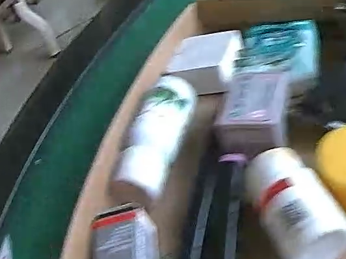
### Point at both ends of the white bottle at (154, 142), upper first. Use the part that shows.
(183, 79) and (130, 206)

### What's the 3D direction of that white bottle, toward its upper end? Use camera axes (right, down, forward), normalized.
x=0.36, y=-0.77, z=0.53

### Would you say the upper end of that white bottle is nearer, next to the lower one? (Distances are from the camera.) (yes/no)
no

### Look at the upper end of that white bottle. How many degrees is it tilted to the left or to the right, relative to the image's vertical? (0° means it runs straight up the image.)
right by 23°

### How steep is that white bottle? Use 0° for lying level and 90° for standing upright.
4°

